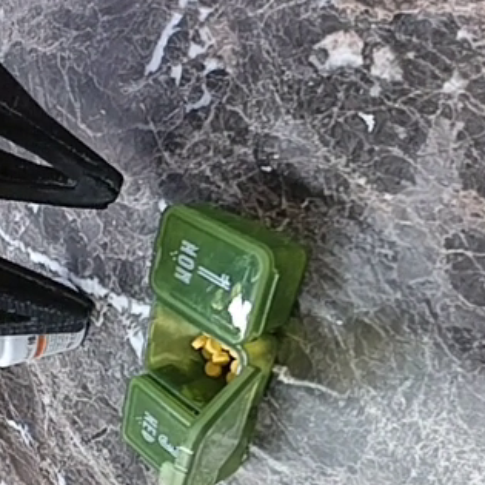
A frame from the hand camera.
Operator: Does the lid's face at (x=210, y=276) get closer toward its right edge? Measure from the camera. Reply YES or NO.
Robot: YES
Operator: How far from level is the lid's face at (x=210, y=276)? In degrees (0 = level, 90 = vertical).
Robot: 1 degree
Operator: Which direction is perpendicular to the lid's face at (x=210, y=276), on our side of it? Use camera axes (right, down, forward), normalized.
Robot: (-0.62, 0.05, -0.79)
